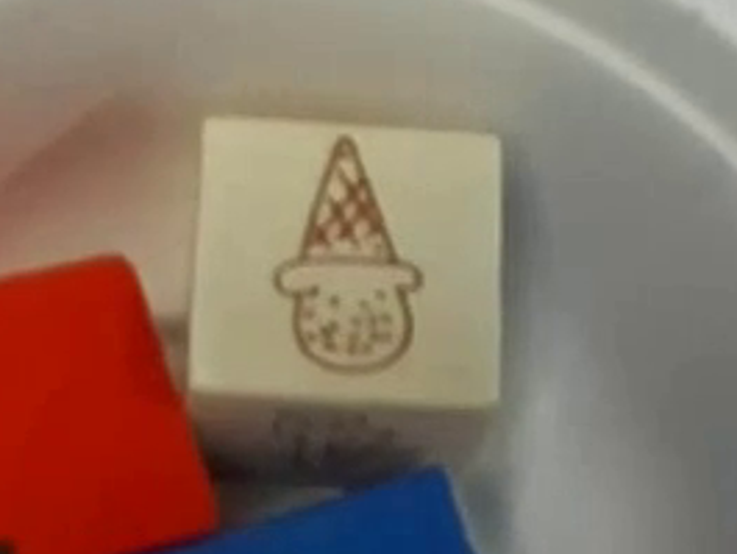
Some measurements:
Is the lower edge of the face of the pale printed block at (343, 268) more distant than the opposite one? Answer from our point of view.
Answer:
no
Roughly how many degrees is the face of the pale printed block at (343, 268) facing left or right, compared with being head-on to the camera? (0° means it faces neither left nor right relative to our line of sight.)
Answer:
12 degrees right
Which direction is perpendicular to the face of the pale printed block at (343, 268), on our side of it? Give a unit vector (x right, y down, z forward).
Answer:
x=0.21, y=-0.32, z=-0.92
